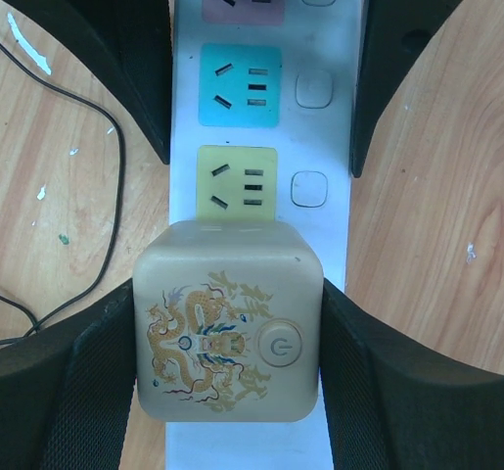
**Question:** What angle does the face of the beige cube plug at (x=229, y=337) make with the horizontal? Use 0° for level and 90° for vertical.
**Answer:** 2°

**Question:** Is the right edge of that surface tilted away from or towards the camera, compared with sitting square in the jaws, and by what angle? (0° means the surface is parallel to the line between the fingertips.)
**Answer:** 0°

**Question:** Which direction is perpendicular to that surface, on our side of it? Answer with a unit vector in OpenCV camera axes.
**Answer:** (0.02, 0.06, -1.00)

